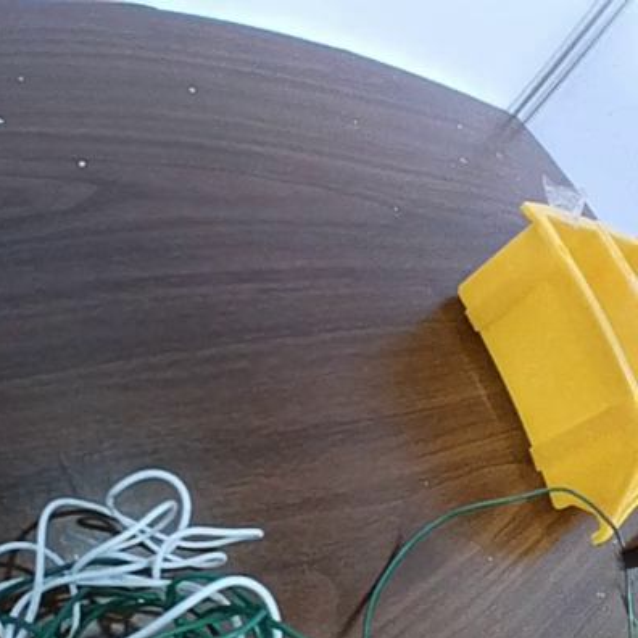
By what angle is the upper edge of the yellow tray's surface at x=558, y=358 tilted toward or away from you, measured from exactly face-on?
toward me by 7 degrees
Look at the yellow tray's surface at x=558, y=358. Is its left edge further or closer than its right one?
further
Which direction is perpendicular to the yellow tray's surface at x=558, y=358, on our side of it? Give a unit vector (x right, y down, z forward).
[-0.81, 0.08, -0.58]
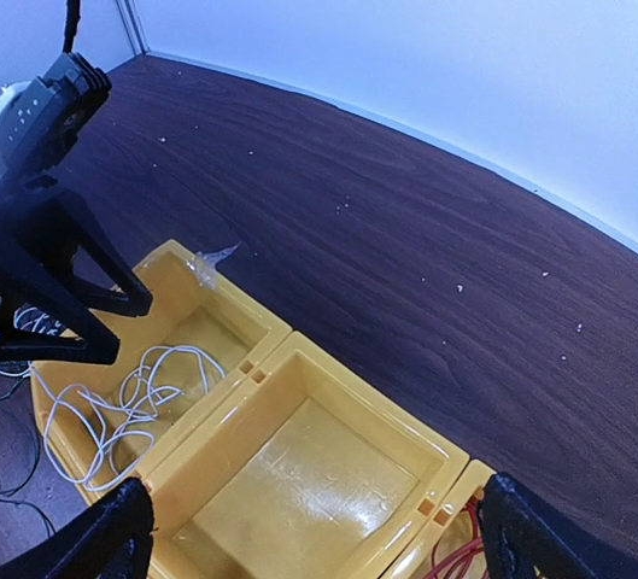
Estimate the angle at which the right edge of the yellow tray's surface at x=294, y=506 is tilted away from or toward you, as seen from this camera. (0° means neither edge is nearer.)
toward me by 7 degrees
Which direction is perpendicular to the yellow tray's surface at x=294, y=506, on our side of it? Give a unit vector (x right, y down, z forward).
[-0.07, -0.54, -0.84]
